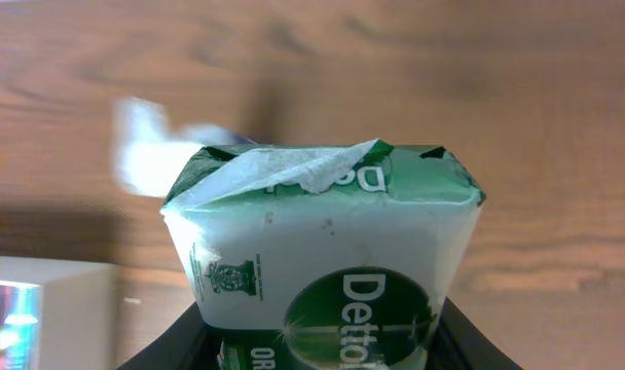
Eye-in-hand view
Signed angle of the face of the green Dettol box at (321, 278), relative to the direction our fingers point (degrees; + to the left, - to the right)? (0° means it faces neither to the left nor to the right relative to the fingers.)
-2
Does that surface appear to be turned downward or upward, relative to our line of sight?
downward
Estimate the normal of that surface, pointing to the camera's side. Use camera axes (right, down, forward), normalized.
x=-0.02, y=0.38, z=-0.92
